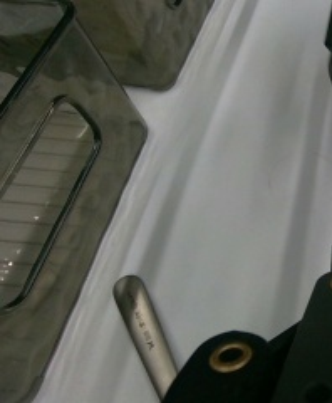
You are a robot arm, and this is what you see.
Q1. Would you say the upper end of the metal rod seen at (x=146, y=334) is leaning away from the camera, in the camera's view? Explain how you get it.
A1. Ends: upper (x=122, y=277); lower (x=171, y=393)
Axis, lower to upper (right, down, forward): (-0.35, -0.76, 0.55)
Result: yes

